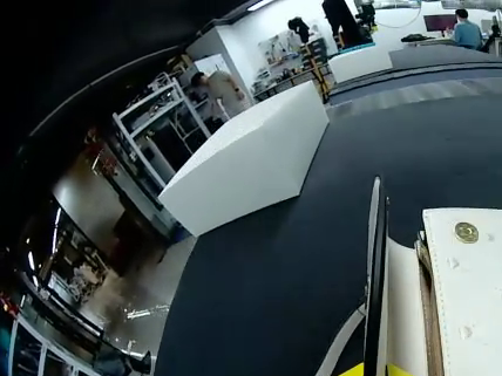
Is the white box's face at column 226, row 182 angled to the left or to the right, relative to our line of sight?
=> left
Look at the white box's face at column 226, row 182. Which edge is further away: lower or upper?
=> lower
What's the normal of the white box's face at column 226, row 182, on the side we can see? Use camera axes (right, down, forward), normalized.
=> (-0.36, 0.54, -0.76)
